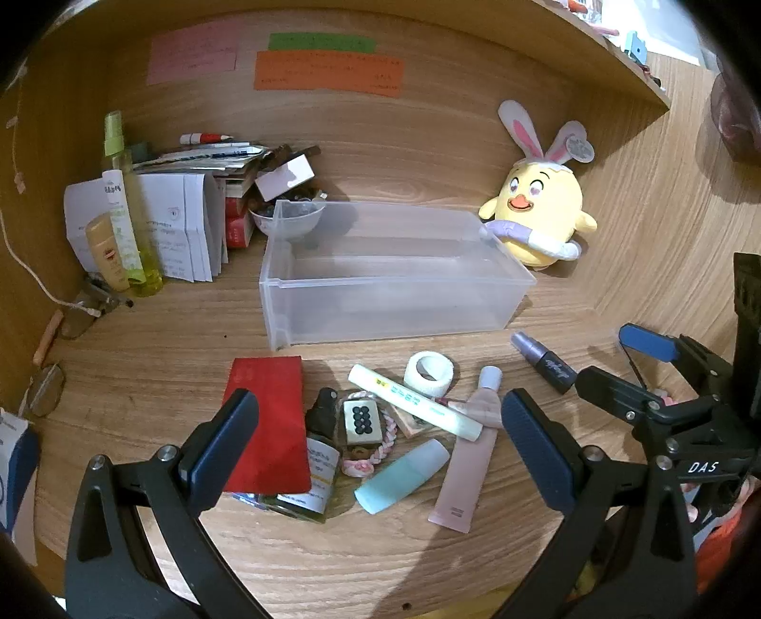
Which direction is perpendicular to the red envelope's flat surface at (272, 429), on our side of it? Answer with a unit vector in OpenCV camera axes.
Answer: x=0.08, y=-0.88, z=-0.47
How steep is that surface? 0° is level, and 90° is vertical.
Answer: 14 deg.
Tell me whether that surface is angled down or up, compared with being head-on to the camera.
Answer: Up.
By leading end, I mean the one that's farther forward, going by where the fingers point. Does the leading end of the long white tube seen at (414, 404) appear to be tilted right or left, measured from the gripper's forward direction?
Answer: Left.
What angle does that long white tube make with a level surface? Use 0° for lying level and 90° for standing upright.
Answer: 1 deg.
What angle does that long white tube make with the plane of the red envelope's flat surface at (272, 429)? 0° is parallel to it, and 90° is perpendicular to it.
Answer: 9 deg.
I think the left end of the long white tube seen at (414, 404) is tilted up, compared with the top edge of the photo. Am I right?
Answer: Yes.
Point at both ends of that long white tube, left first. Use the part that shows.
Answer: (350, 370) and (480, 435)
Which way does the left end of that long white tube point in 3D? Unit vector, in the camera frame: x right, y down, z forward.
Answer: x=-0.87, y=-0.40, z=0.28
